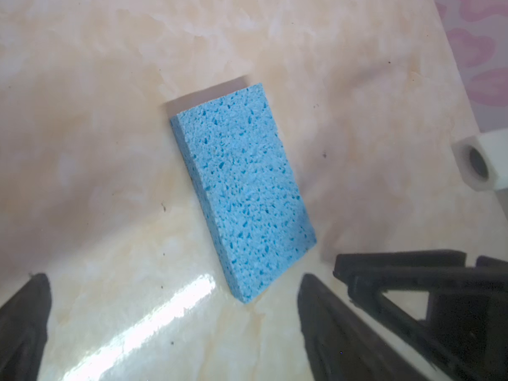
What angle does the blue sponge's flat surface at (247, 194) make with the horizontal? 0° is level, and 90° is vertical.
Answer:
1°
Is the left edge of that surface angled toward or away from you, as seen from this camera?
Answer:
toward me
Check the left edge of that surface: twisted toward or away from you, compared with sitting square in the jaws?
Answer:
toward me
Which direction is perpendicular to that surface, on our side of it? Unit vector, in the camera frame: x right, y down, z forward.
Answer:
[0.64, 0.00, -0.77]
